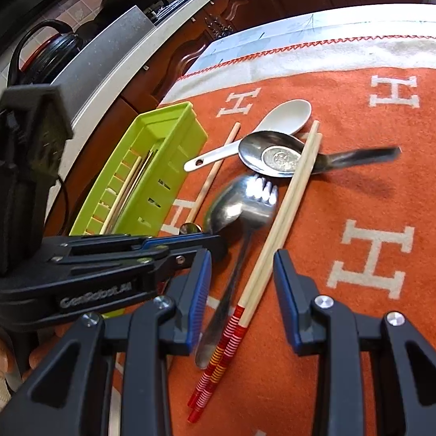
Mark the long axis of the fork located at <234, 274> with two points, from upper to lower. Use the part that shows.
<268, 178> and <199, 368>

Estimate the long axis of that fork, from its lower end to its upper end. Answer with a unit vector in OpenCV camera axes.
[0.35, -0.92, 0.16]

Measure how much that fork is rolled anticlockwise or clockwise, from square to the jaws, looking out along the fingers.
clockwise by 22°

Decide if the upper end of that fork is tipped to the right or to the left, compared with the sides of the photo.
right

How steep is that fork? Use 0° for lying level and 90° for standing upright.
4°

